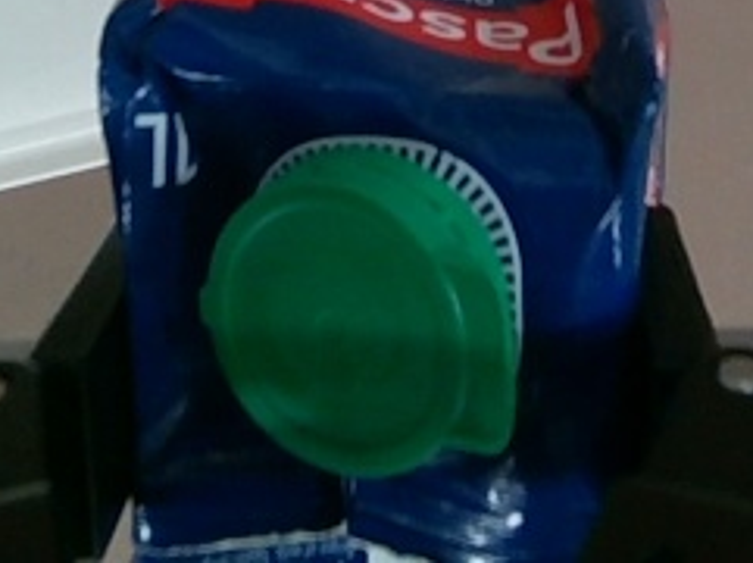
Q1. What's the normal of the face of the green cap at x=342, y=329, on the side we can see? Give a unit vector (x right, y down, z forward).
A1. x=-0.20, y=0.38, z=-0.90

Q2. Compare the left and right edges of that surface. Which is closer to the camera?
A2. Right.

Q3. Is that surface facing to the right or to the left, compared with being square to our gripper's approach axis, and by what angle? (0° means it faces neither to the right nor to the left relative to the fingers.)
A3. 8° left.

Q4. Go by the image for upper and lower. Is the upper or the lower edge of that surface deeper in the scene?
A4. Lower.

